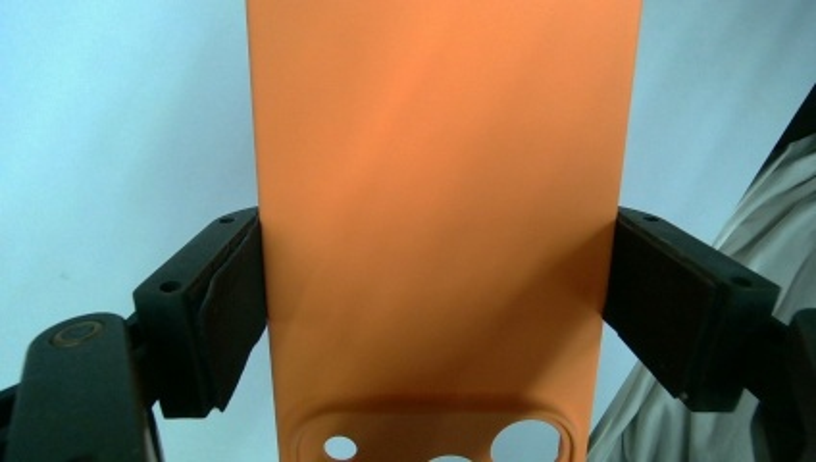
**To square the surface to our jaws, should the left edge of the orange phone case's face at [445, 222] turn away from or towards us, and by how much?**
Turn it away from us by 2 deg

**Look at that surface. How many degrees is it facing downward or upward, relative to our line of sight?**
Down by 12 deg

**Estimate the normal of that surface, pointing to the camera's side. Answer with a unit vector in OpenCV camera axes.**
x=0.03, y=0.22, z=-0.97

